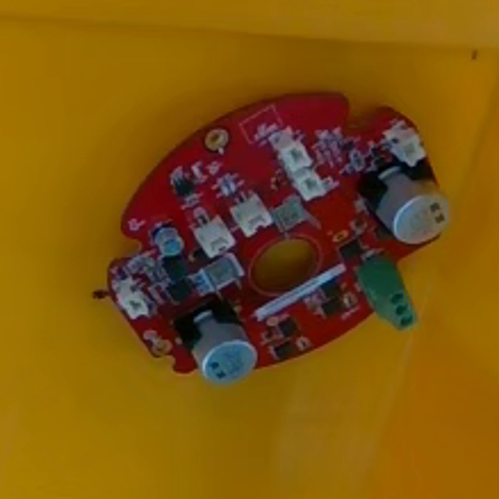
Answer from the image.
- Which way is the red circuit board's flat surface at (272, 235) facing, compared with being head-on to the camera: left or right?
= Right.
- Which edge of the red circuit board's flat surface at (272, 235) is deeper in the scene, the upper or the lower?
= Lower.
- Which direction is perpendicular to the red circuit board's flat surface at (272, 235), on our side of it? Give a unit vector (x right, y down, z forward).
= (0.37, 0.58, -0.73)
